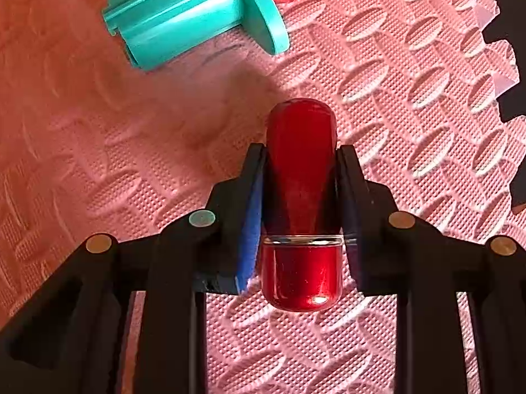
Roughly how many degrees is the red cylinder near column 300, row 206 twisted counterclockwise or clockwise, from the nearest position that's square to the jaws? Clockwise by 1 deg
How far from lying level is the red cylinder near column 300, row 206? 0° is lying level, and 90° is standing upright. 1 deg
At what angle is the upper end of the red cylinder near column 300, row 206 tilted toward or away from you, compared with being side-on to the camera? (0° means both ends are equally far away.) Away from me by 6 deg
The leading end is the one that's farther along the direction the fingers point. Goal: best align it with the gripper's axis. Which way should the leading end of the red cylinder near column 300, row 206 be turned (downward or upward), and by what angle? Turn it downward by 46 deg
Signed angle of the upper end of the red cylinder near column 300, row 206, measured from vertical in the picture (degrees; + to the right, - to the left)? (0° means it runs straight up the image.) 1
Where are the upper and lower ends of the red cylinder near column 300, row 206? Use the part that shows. column 302, row 99 and column 299, row 311
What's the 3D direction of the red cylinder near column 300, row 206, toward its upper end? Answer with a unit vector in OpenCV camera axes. x=0.05, y=-0.99, z=0.11
